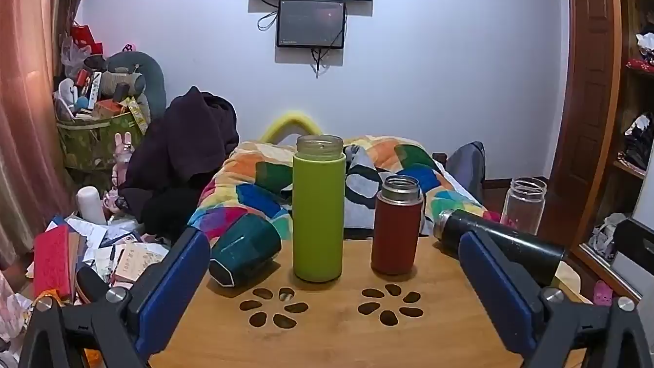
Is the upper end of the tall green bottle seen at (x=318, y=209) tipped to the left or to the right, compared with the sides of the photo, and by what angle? 0°.
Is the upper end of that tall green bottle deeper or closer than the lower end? Closer.
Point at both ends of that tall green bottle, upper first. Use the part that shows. (x=318, y=135) and (x=318, y=282)
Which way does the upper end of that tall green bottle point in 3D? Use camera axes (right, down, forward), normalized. (0.01, -0.96, -0.28)
